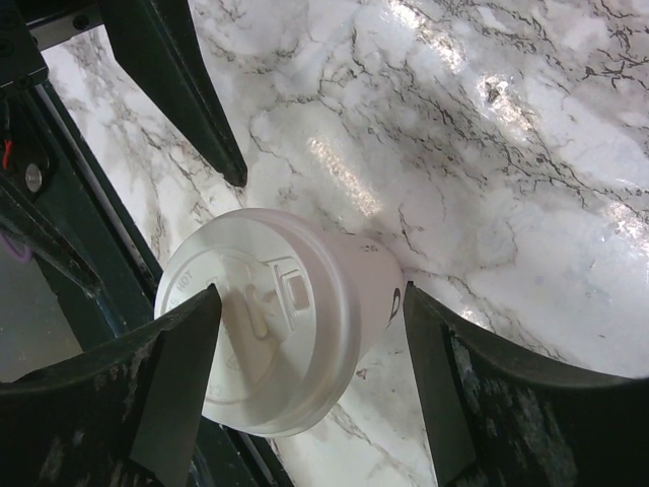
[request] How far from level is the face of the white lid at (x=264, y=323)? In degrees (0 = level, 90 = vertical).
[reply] 7 degrees
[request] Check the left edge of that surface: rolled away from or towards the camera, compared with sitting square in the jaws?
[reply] away
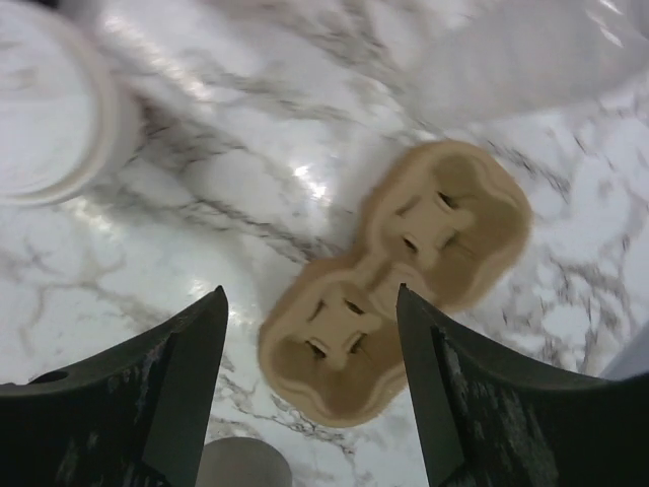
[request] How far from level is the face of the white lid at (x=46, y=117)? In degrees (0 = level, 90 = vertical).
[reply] 1 degree
